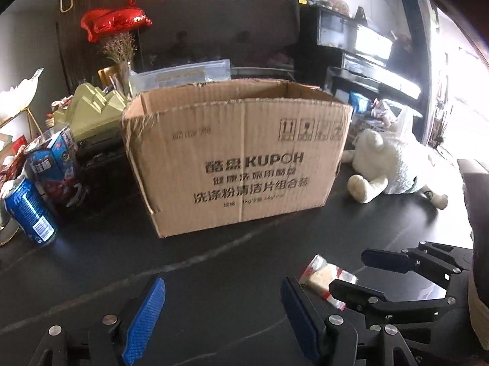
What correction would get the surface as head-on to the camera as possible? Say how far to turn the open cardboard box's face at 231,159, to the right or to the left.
Turn it left by 17 deg
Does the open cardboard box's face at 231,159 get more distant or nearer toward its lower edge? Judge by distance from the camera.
More distant
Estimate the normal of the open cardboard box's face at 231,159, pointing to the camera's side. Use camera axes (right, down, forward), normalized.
(0.29, 0.58, -0.76)
